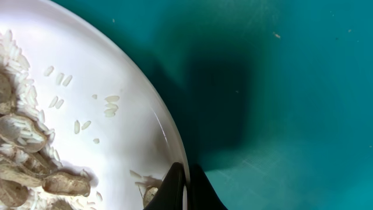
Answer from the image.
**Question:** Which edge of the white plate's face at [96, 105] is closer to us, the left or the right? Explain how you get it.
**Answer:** Normal (right, down, forward): (-0.08, 0.19, -0.98)
Result: right

